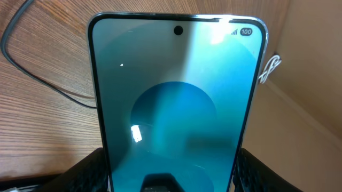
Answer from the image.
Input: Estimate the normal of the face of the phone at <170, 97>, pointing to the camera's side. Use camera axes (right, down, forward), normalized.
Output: (0.03, 0.36, -0.93)
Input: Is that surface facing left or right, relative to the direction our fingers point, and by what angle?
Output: Right by 2°.
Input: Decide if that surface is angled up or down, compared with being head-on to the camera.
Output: Down.
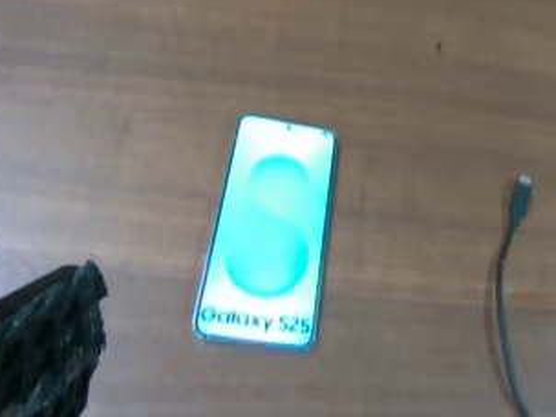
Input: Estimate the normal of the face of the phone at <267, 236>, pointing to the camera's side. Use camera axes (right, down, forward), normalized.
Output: (0.11, -0.34, -0.93)
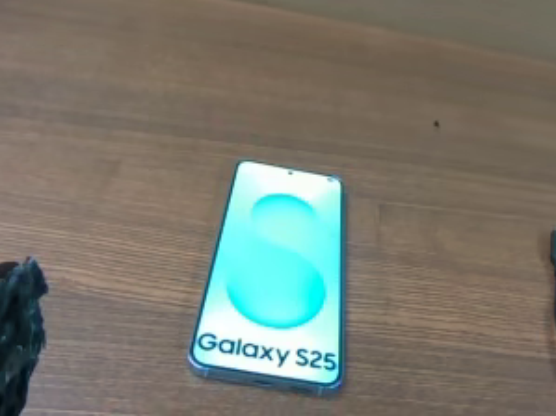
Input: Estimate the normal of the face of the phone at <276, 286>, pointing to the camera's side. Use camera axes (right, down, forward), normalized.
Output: (0.16, -0.72, -0.68)
